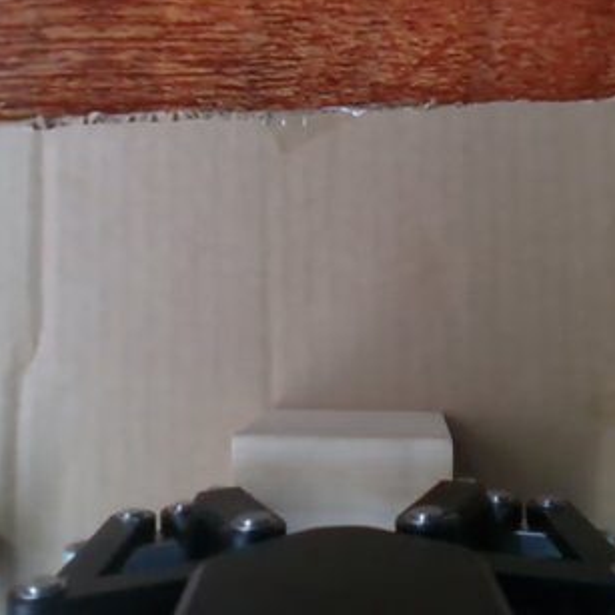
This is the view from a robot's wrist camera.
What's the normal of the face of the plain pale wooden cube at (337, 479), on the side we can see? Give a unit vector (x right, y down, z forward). (-0.11, -0.10, -0.99)
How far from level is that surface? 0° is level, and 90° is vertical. 3 degrees
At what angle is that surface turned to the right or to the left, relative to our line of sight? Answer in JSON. {"direction": "left", "degrees": 4}
